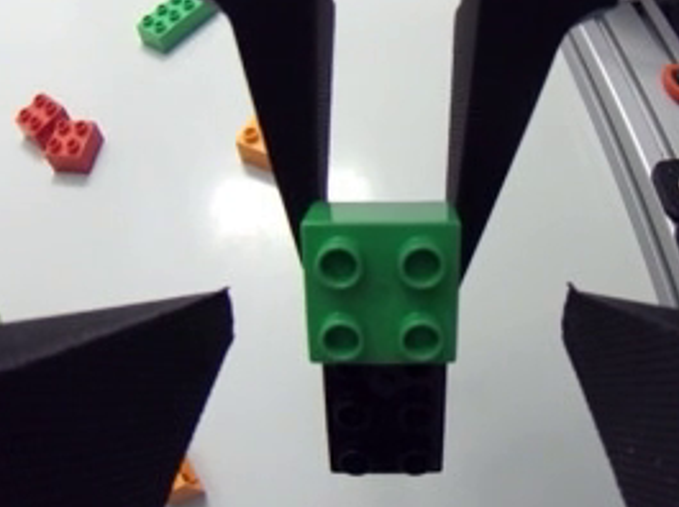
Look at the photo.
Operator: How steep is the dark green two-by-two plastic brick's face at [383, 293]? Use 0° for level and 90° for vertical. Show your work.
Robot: Normal (right, down, forward): [-0.09, 0.25, -0.97]
Up: [-0.07, -0.47, -0.88]
Result: 42°
